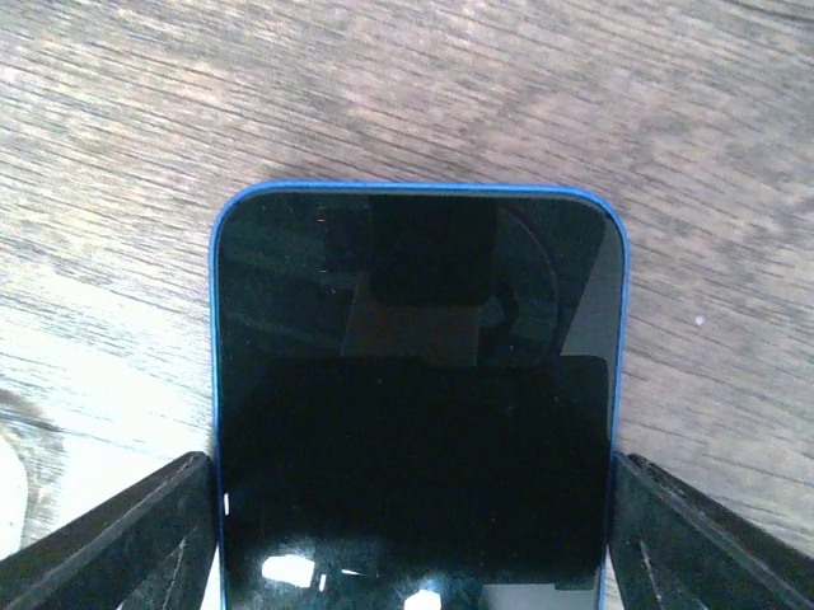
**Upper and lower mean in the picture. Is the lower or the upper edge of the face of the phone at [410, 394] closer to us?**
the upper edge

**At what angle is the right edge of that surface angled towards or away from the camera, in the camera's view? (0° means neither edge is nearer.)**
away from the camera by 1°

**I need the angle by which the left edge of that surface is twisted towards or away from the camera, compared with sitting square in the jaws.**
towards the camera by 1°

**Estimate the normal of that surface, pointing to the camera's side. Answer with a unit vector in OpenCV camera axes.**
[0.01, 0.11, -0.99]

